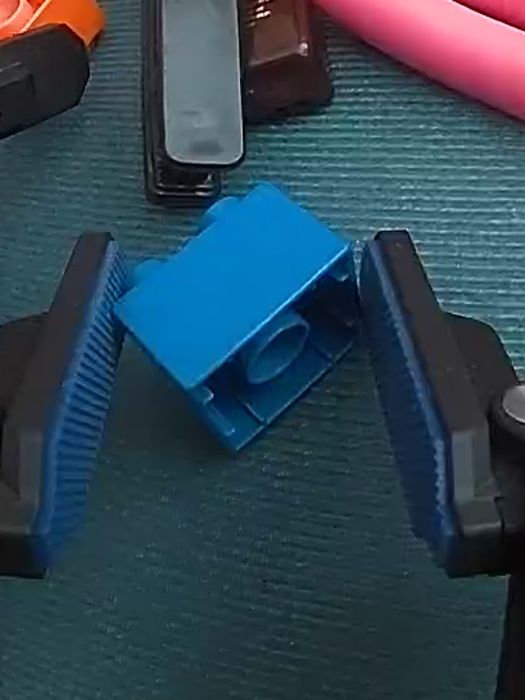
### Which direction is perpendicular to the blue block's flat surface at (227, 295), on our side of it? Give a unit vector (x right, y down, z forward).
[-0.17, -0.40, -0.90]

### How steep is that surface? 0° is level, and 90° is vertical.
10 degrees.

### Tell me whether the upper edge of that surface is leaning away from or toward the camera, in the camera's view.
Away.

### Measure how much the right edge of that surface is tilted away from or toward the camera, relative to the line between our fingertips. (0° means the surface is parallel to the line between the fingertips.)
12 degrees toward.

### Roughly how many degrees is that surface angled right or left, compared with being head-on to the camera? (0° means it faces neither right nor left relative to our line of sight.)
13 degrees left.

